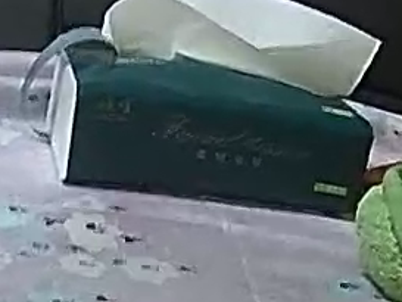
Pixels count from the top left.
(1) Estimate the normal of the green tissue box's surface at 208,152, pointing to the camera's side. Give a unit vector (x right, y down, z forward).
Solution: x=0.21, y=0.23, z=-0.95
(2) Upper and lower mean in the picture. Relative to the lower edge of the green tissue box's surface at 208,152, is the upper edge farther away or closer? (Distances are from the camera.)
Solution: Closer
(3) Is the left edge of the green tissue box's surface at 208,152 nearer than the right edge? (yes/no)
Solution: Yes
